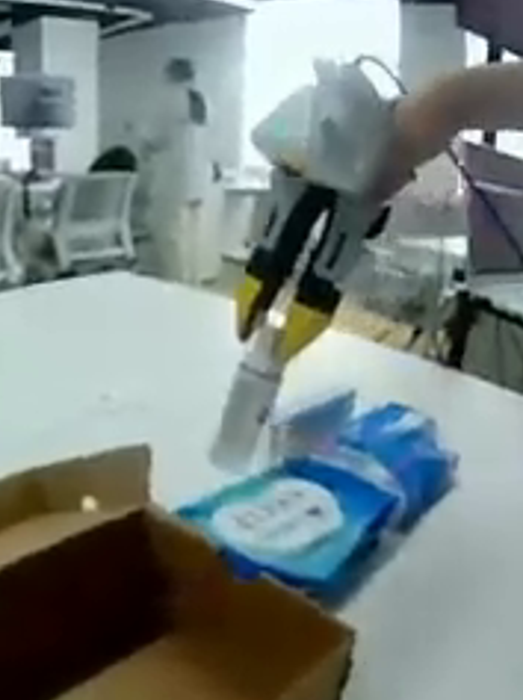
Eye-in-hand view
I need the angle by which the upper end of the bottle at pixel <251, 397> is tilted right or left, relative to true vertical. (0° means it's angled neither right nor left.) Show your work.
Ends: upper <273, 324>; lower <228, 470>
Axis, lower to upper (right, down, forward): x=0.28, y=-0.93, z=-0.25
Up: x=0.09, y=-0.94, z=-0.32
Result: 11 degrees right

